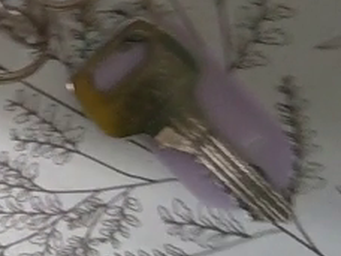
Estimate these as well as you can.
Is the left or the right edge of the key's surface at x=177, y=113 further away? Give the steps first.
Normal (right, down, forward): x=0.19, y=0.22, z=-0.96
Result: the right edge
